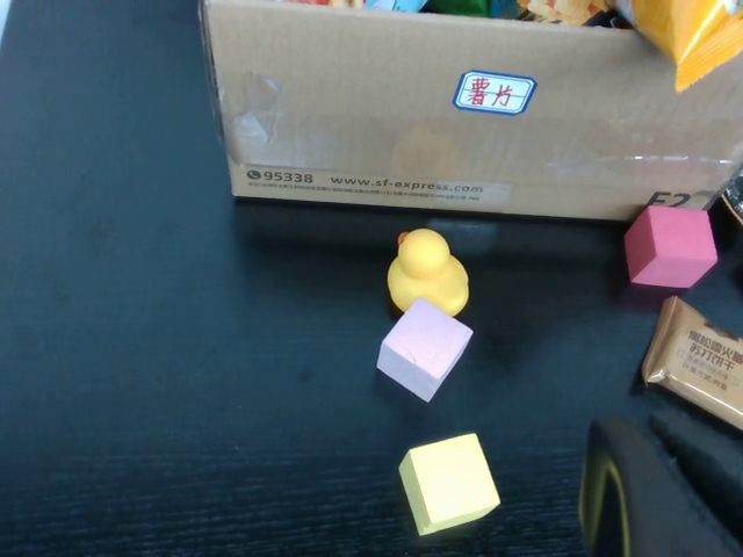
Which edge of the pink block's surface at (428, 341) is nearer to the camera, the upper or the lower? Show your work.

Normal (right, down, forward): [0.09, -0.50, -0.86]
Result: Lower.

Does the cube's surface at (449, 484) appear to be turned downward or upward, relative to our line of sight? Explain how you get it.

Normal (right, down, forward): [0.14, -0.48, -0.87]
Result: Up.

